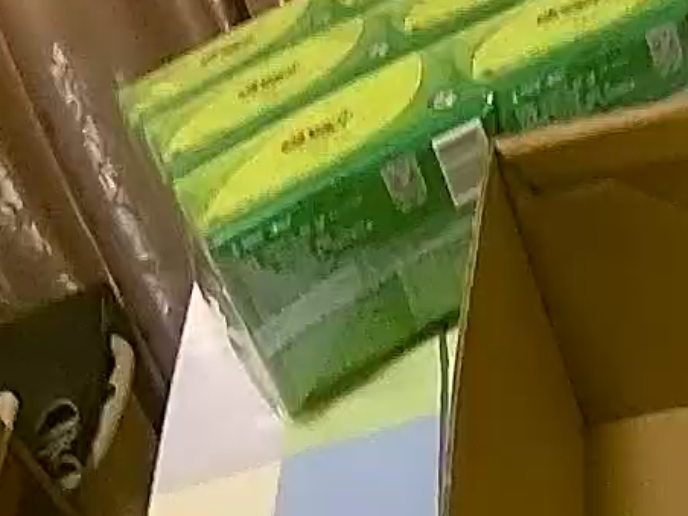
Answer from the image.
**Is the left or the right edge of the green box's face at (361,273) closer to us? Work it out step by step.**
Normal (right, down, forward): [0.30, 0.36, -0.88]
Result: The left edge.

